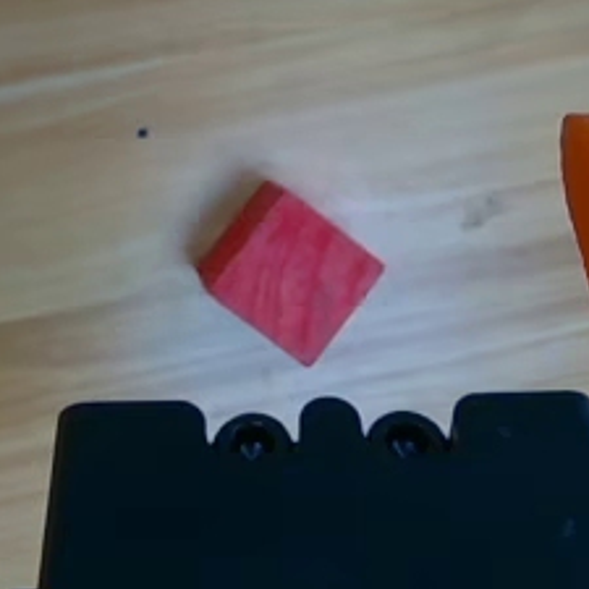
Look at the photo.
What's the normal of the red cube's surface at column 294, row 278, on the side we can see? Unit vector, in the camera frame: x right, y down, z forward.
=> (0.21, 0.18, -0.96)
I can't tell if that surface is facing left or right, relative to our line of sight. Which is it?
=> Right
